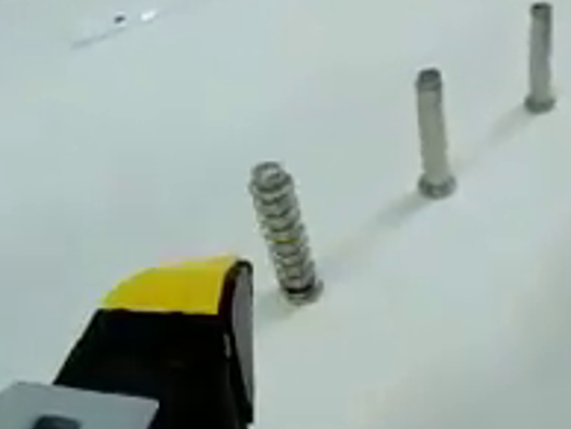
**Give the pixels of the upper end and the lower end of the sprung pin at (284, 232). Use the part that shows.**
(266, 161) and (304, 302)

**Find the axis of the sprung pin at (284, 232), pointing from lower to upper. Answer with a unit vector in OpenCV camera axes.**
[-0.17, -0.75, -0.64]

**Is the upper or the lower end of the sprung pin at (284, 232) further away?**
lower

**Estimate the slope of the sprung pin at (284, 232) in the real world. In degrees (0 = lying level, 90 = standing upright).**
88 degrees

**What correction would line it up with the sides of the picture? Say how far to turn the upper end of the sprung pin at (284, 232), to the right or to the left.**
turn it right by 15 degrees

